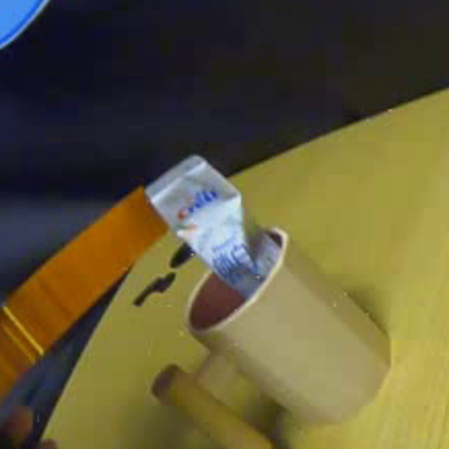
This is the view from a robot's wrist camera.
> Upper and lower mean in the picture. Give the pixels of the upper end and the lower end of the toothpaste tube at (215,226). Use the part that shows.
(168,169) and (266,282)
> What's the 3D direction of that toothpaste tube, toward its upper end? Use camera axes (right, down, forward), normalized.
x=-0.63, y=-0.75, z=-0.20
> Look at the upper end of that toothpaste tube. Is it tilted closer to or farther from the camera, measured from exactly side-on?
closer
